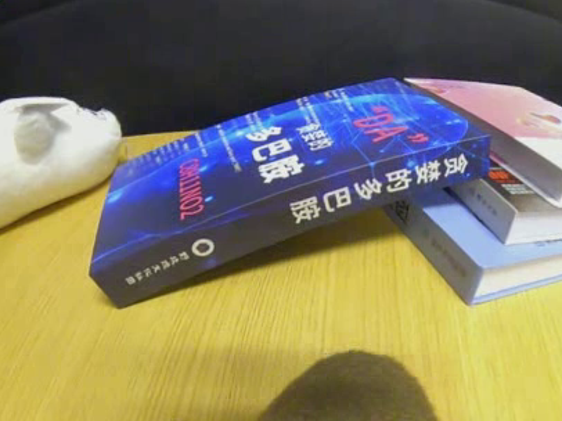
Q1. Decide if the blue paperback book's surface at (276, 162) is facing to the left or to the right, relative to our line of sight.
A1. left

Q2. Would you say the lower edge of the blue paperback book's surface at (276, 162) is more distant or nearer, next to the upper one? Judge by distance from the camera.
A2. nearer

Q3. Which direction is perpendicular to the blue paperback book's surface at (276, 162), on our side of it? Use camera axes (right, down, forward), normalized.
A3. [-0.28, -0.77, -0.58]

